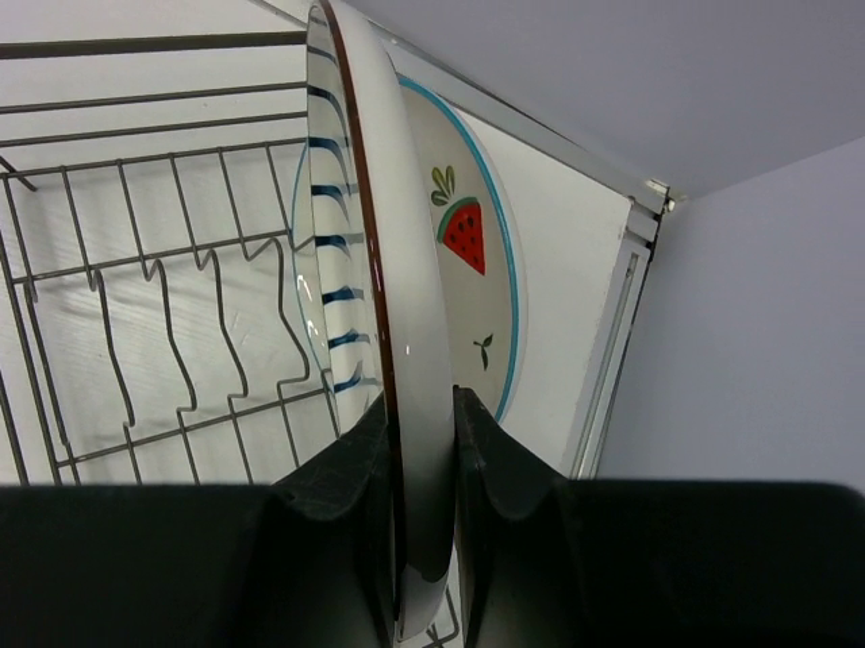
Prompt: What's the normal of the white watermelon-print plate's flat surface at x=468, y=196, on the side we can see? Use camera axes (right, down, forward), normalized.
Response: x=-0.46, y=0.03, z=-0.89

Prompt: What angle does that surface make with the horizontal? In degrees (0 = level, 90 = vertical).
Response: 49°

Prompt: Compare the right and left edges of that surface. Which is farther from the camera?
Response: the left edge

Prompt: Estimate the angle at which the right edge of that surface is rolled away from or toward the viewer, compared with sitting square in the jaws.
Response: toward the viewer by 27°

